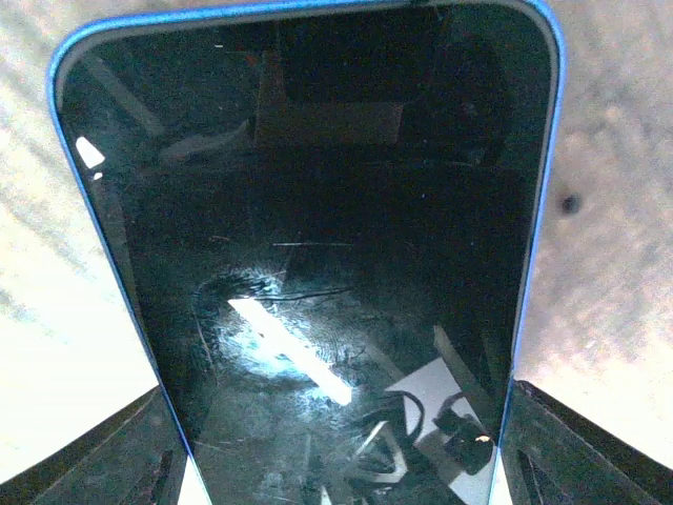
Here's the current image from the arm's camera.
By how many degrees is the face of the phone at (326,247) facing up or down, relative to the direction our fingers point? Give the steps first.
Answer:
Normal (right, down, forward): x=0.04, y=0.43, z=-0.90
Fingers: x=0.01, y=-0.41, z=0.91
Result: down by 1°
